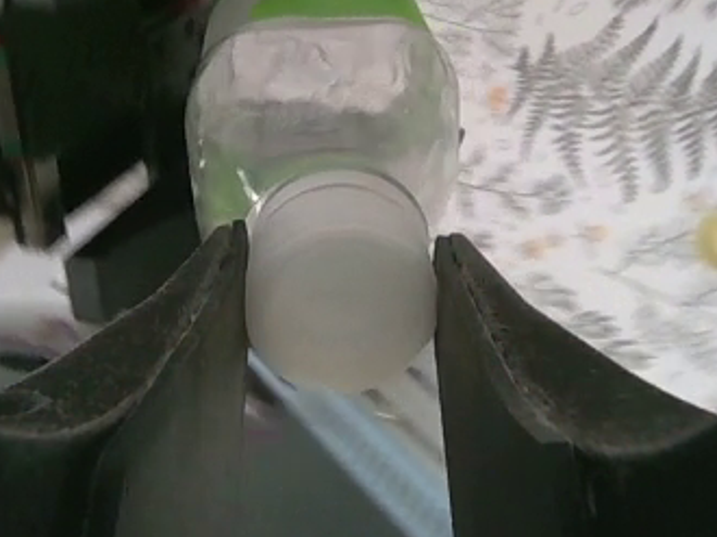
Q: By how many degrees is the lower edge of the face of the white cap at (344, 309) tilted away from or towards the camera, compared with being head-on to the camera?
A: Away from the camera by 22 degrees.
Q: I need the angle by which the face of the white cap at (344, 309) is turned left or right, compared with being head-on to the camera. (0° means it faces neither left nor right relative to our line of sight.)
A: Right by 6 degrees.
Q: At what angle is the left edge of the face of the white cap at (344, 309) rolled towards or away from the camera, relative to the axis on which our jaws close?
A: Towards the camera by 6 degrees.
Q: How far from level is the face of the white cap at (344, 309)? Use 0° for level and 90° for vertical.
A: 55 degrees.
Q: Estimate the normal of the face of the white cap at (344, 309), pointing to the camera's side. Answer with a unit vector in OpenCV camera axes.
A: (0.11, 0.33, -0.94)
